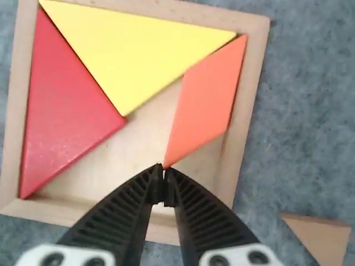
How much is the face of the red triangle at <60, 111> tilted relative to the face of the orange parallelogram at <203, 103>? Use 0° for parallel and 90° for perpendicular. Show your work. Normal (right, down, forward): (-0.04, 0.10, -0.99)
Other normal: (0.00, 0.08, -1.00)
Result: 2 degrees
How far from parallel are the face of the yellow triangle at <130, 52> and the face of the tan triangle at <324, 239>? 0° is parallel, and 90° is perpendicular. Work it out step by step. Normal (right, down, forward): (0.01, 0.05, -1.00)
Other normal: (-0.12, 0.10, -0.99)
Result: 8 degrees
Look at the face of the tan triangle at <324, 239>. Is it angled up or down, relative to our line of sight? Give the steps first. Normal (right, down, forward): (-0.12, 0.10, -0.99)
Result: Down
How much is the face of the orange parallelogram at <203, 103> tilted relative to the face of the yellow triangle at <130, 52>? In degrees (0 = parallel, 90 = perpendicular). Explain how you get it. Normal (right, down, forward): (0.00, 0.08, -1.00)
Other normal: (0.01, 0.05, -1.00)
Result: 2 degrees
